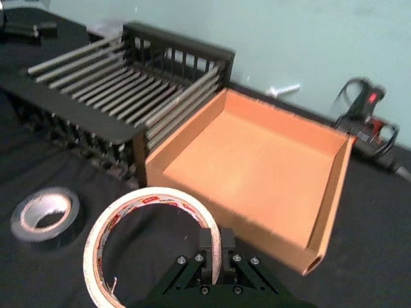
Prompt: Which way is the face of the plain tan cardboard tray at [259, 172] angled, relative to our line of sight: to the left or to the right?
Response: to the right

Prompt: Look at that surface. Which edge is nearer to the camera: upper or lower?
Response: the lower edge

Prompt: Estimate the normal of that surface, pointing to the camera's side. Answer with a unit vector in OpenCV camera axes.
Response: (0.08, -0.72, -0.69)

